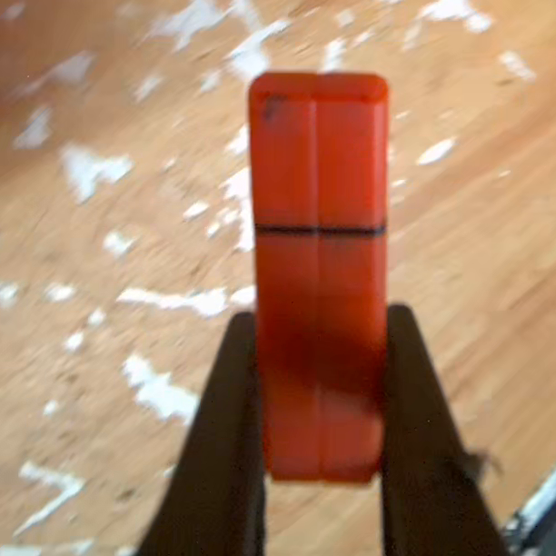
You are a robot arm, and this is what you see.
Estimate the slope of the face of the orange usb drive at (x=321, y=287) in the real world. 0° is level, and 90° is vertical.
31 degrees.
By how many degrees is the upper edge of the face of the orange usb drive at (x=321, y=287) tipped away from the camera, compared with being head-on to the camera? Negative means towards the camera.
-32
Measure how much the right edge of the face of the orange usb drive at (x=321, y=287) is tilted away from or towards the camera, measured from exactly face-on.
Towards by 1 degree.
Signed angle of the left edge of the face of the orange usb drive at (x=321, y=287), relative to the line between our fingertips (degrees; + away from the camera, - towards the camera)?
0
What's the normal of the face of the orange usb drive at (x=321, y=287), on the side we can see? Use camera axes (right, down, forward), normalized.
(-0.07, 0.52, -0.85)
